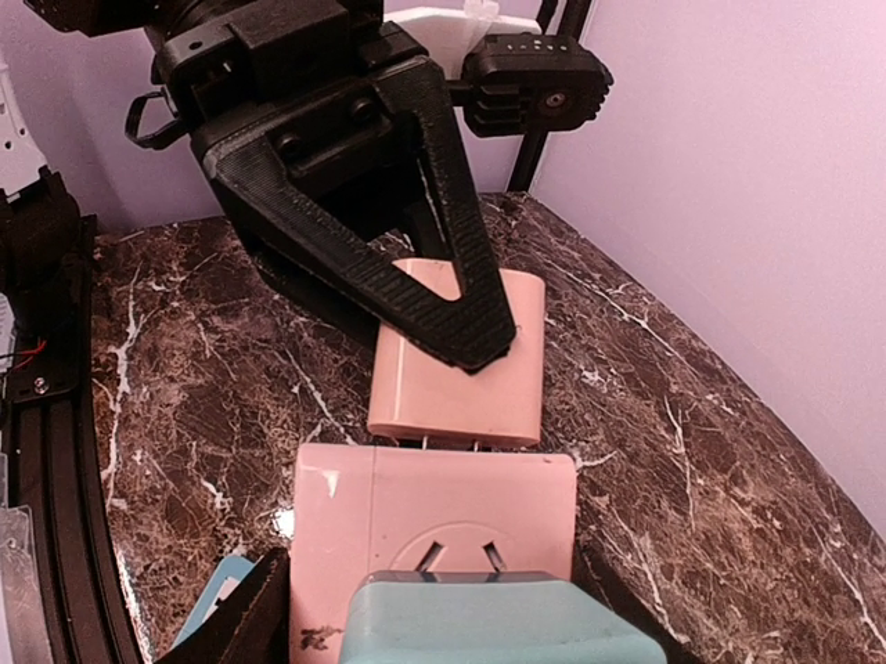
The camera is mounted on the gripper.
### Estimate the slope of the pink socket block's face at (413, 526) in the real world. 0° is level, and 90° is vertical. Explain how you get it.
Normal (right, down, forward): [0.17, -0.29, -0.94]
Up: [0.23, -0.74, -0.63]
Result: 32°.

